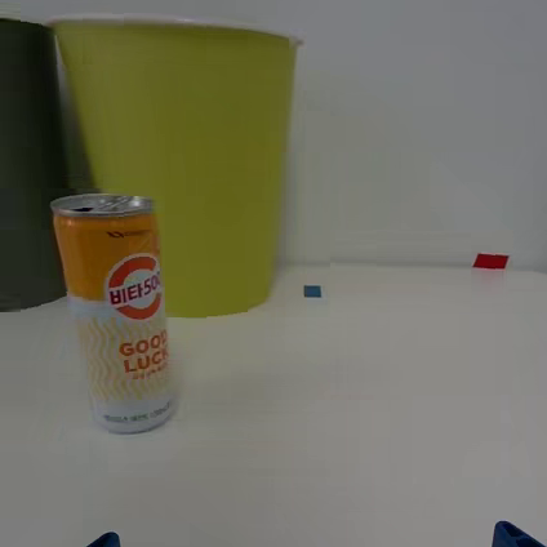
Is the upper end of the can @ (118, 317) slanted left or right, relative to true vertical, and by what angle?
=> 2° left.
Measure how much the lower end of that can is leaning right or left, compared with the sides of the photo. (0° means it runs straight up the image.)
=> 11° right.
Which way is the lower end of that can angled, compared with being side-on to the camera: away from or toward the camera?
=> Away.
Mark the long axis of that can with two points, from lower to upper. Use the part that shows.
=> (139, 431) and (95, 193)
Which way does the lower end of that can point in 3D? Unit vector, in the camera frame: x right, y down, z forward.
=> (0.01, 0.95, 0.31)
